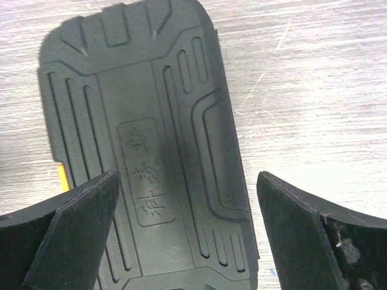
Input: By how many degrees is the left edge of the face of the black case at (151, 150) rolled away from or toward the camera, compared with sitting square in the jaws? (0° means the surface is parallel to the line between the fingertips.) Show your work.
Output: Normal (right, down, forward): [-0.07, 0.07, -1.00]
Line between the fingertips: [1.00, 0.00, 0.01]
Result: 4° away
